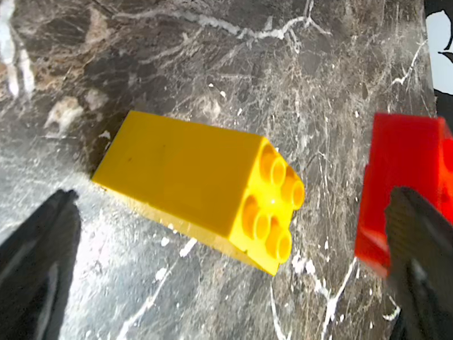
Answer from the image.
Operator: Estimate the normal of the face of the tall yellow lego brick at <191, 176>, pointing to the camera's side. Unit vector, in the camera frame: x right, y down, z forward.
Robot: [-0.52, -0.35, -0.78]
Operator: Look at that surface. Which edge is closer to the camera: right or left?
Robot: Right.
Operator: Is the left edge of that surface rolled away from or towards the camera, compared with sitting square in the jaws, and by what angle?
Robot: Away by 31 deg.
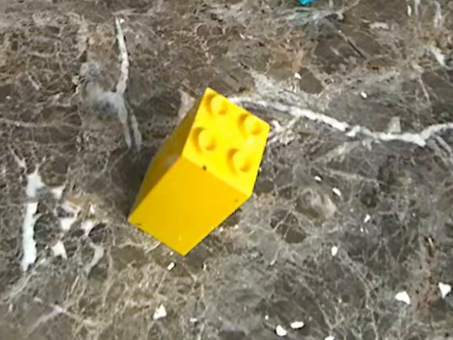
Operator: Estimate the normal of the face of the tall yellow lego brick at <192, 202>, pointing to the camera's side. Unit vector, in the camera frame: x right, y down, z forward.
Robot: [-0.33, 0.81, -0.49]
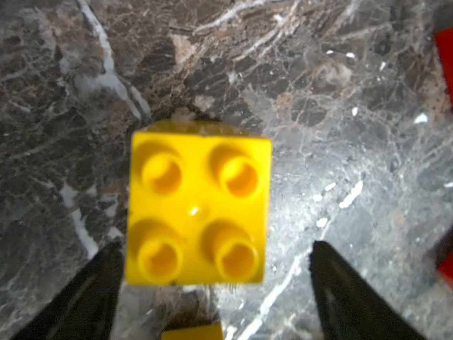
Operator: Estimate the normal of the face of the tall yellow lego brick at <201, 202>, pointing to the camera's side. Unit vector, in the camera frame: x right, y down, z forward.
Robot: [0.14, 0.22, -0.96]
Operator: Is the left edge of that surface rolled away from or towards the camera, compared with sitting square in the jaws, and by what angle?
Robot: Towards by 5 deg.
